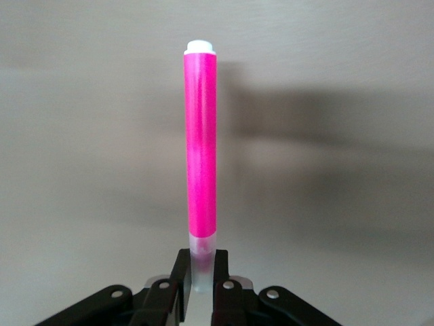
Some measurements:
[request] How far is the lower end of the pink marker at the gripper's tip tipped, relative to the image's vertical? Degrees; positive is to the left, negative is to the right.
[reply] -1
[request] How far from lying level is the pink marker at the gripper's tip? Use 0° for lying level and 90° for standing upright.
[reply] 4°
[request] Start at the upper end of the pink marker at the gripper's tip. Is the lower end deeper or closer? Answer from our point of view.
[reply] deeper
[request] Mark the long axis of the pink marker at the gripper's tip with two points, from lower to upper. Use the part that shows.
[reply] (203, 291) and (200, 40)
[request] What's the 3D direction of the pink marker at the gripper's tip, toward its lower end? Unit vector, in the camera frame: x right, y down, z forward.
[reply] (-0.01, 0.95, 0.30)
